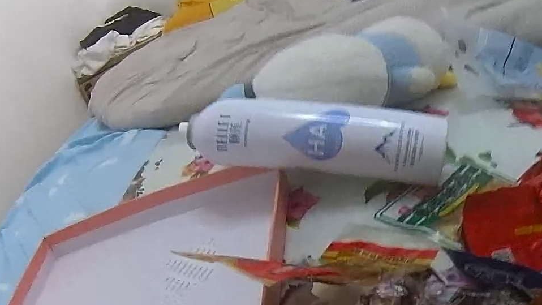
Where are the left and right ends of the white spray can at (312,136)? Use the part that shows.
(180,130) and (444,154)

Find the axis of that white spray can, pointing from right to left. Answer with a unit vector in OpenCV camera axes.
(-0.95, -0.10, 0.30)

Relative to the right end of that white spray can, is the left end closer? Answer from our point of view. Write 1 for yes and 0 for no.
0

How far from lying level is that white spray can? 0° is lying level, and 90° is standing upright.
14 degrees

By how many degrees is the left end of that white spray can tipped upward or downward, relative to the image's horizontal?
Up by 5 degrees

